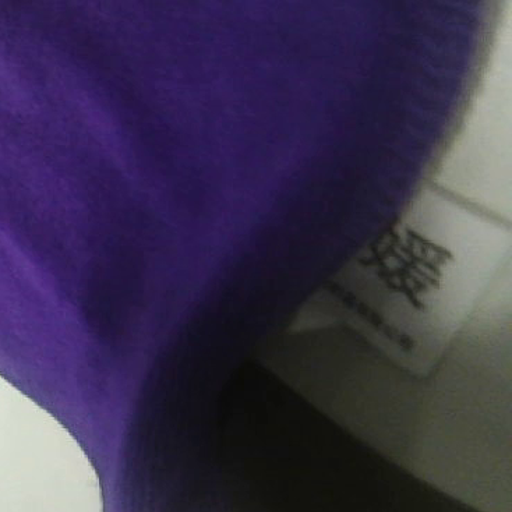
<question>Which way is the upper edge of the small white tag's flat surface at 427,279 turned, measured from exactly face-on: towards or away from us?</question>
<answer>towards us</answer>
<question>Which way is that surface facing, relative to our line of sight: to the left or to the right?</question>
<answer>to the left</answer>
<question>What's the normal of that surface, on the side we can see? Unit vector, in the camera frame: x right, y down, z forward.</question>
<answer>[-0.50, 0.44, -0.75]</answer>
